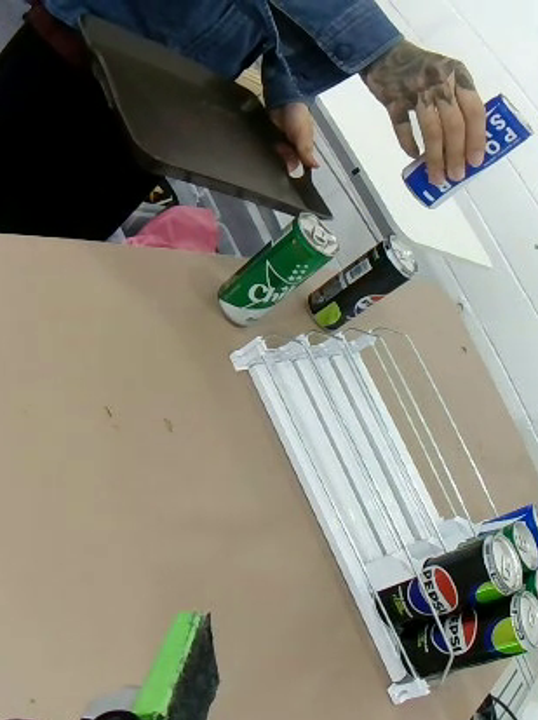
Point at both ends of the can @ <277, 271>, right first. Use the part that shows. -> <328, 228> and <226, 314>
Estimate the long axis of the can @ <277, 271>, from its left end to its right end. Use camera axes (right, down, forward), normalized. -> [0.65, -0.48, -0.59]
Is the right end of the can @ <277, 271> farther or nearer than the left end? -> nearer
